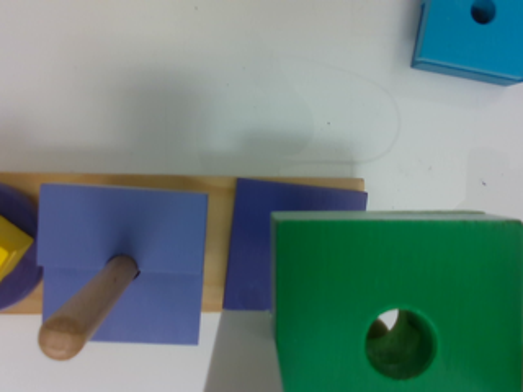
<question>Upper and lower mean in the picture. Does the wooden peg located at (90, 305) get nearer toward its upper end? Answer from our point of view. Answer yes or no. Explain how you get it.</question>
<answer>Ends: upper (131, 258); lower (46, 355)
Axis, lower to upper (right, down, forward): [-0.06, -0.10, 0.99]
Result: No.</answer>
